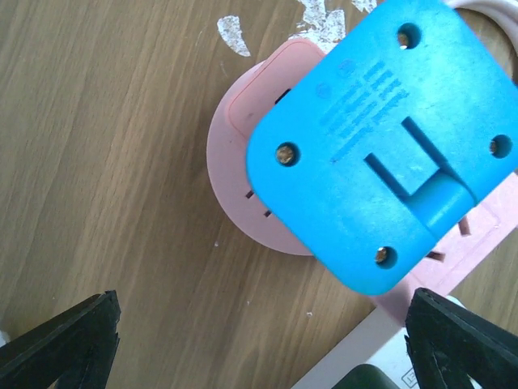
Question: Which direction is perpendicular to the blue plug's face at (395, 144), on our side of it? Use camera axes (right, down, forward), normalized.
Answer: (0.00, 0.05, -1.00)

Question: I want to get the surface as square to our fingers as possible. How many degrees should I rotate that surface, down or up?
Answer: Turn it 22° down

